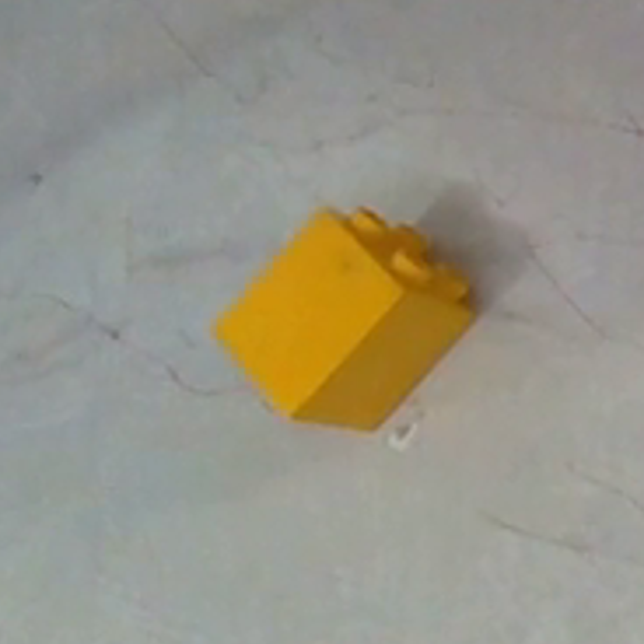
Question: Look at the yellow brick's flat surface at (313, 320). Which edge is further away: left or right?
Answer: The left edge

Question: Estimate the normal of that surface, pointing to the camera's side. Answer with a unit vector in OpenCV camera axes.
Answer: (-0.54, -0.17, -0.82)

